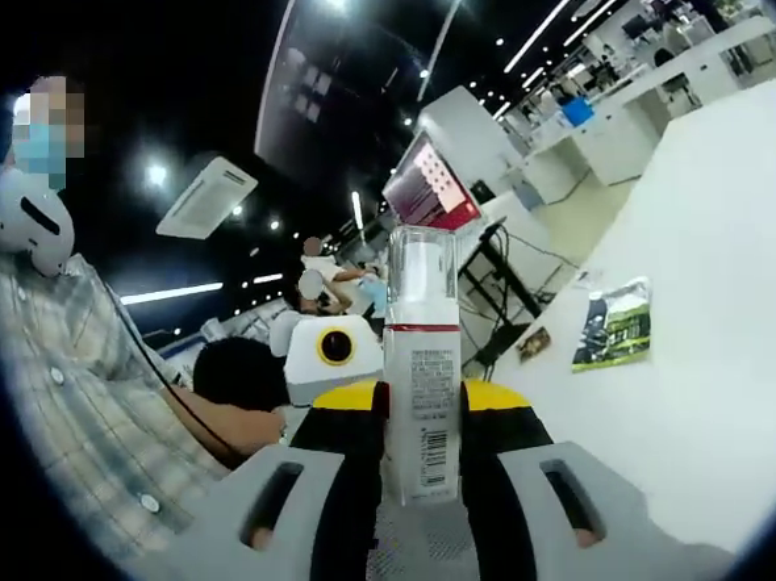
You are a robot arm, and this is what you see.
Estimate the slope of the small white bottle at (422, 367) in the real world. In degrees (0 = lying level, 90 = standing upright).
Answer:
45 degrees
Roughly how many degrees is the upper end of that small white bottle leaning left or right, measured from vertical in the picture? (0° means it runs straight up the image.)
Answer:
0 degrees
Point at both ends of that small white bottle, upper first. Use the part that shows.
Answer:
(423, 226) and (421, 505)
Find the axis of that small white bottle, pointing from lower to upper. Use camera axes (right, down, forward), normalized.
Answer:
x=0.02, y=-0.99, z=0.11
